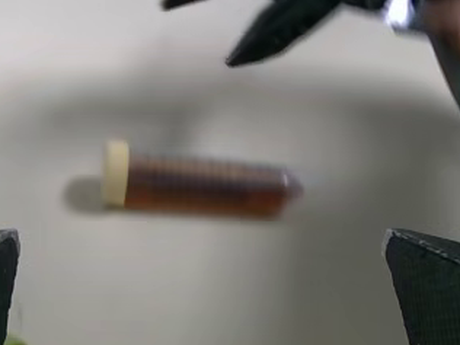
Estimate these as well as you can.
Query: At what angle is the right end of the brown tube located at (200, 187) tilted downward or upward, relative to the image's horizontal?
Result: 6 deg downward
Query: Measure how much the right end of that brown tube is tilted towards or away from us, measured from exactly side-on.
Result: 14 deg away from us
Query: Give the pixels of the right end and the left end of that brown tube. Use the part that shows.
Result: (300, 197) and (103, 177)
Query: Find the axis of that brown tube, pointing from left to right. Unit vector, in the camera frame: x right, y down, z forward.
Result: (0.95, 0.11, 0.28)
